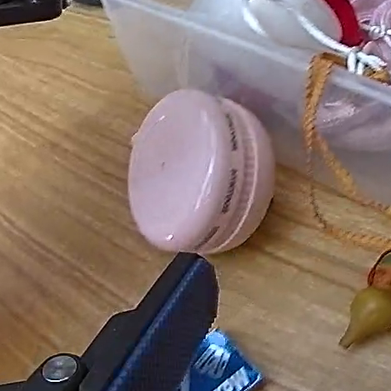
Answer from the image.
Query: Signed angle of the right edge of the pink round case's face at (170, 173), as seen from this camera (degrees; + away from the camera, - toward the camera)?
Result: -54
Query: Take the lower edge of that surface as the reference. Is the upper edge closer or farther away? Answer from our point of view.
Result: farther away
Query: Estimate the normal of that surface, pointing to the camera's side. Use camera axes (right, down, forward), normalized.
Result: (-0.77, -0.13, -0.62)
